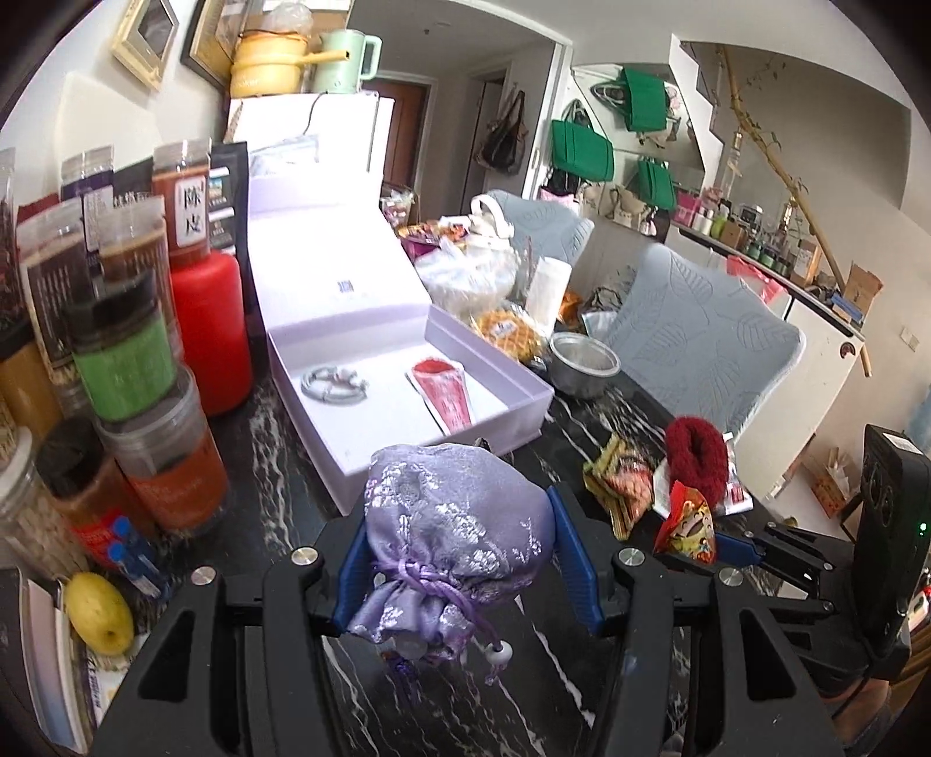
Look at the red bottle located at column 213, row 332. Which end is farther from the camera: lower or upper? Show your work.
Ends: upper column 203, row 253; lower column 231, row 410
Axis, lower to upper (right, down, forward): [0.13, -0.85, -0.50]
Result: lower
